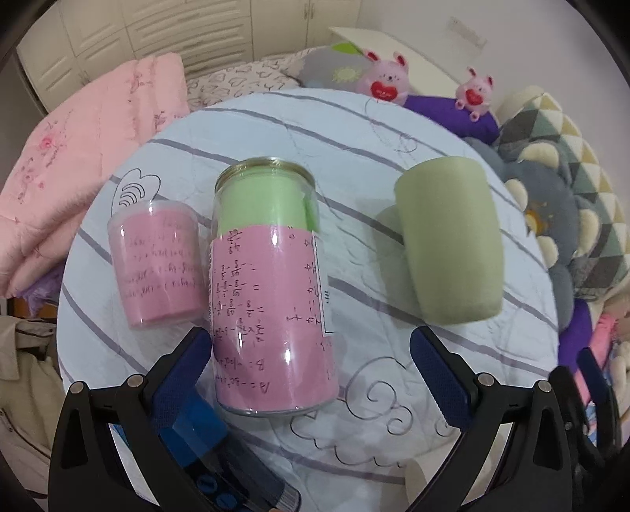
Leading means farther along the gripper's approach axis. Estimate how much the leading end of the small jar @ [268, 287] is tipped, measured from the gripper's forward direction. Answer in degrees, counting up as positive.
57

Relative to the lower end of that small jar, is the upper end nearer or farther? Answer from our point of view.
Farther.

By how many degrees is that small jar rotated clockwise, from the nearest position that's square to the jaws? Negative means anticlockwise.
-5

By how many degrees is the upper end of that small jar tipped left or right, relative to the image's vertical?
2° left.

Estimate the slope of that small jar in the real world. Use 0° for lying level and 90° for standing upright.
1°.

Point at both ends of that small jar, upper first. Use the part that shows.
[269, 158] and [276, 415]

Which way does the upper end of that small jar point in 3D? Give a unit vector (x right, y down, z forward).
x=-0.07, y=-0.94, z=0.32

